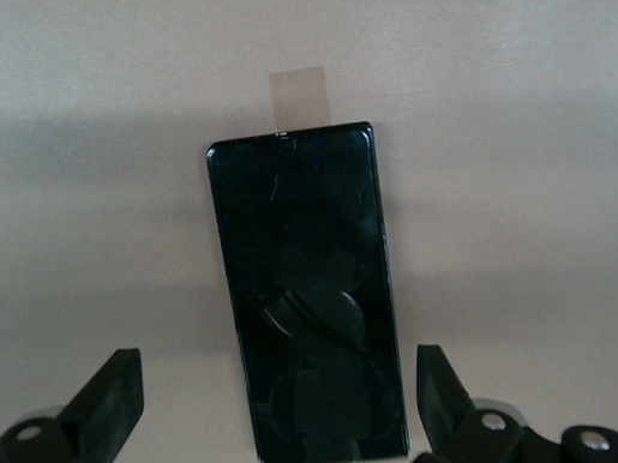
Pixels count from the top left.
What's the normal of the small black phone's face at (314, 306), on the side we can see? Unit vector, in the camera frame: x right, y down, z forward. [-0.02, 0.27, -0.96]
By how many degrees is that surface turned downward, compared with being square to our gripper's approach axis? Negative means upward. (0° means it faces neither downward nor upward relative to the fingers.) 5
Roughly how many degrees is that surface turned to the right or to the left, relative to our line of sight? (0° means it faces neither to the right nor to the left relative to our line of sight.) to the left by 1°
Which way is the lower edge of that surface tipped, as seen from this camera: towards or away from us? away from us
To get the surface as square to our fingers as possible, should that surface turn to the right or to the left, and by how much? turn it to the right by 1°
